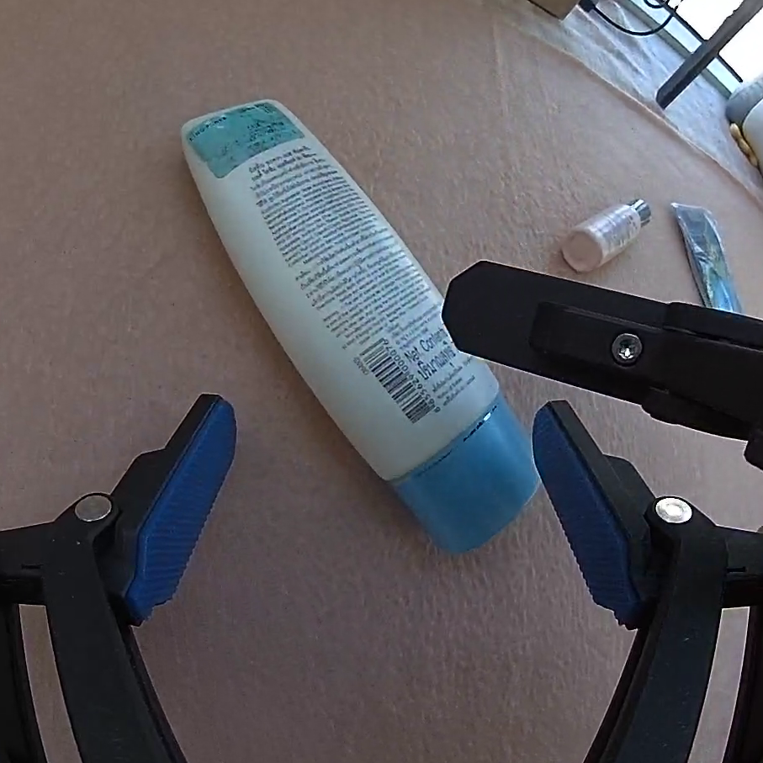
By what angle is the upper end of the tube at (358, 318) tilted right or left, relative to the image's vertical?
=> Left by 34°
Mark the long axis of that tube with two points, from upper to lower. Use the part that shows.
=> (217, 102) and (505, 529)
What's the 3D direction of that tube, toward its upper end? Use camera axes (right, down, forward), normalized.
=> (-0.56, -0.83, -0.04)
